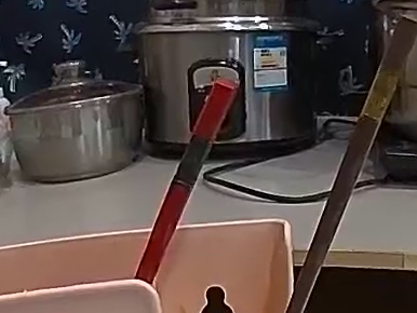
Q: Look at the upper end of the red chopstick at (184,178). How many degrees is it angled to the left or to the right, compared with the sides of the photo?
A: Right by 23°
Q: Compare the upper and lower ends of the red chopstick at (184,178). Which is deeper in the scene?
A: Lower
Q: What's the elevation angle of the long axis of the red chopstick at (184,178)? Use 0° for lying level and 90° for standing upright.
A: 63°
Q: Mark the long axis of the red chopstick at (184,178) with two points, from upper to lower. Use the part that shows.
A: (229,78) and (143,280)
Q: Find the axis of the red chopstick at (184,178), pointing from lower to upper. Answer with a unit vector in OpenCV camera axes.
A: (0.37, -0.89, -0.28)
